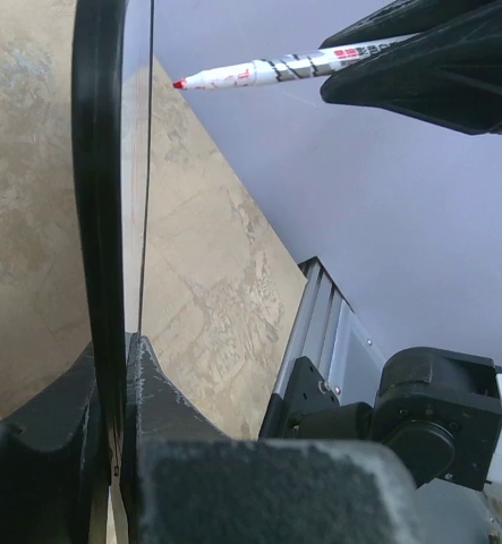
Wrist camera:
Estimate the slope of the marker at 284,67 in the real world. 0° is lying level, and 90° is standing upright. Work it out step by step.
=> Ends: right 414,42; left 174,89
Axis, left to right (right, down, forward): (0.96, -0.19, 0.21)
Up: (0.81, -0.39, -0.44)
Result: 49°
